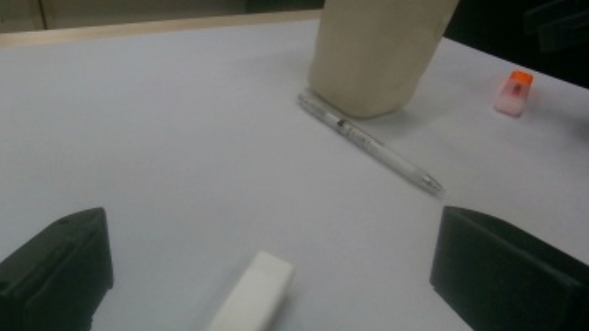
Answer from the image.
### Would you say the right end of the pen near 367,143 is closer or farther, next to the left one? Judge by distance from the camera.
closer

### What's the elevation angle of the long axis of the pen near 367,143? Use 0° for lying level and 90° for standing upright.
0°

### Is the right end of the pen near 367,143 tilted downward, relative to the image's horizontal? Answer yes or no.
yes

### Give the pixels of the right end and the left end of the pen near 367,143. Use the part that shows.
442,193 and 297,97

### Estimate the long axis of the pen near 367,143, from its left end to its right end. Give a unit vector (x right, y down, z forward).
[0.66, 0.55, -0.51]

